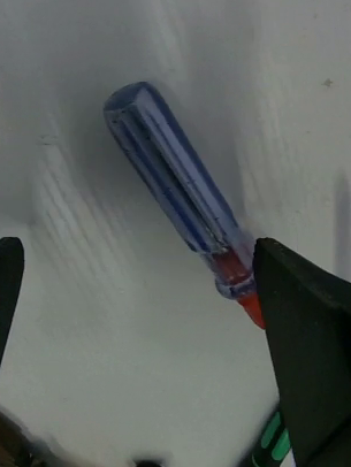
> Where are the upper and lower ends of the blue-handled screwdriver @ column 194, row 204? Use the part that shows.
column 122, row 87 and column 268, row 325
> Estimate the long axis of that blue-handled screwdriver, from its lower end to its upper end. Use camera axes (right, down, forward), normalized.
(-0.48, -0.73, -0.48)
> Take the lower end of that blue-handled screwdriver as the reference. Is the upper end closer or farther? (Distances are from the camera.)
closer
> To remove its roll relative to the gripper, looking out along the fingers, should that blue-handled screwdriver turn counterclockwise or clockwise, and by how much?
turn it clockwise by 32 degrees
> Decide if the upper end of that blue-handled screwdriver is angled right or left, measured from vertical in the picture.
left
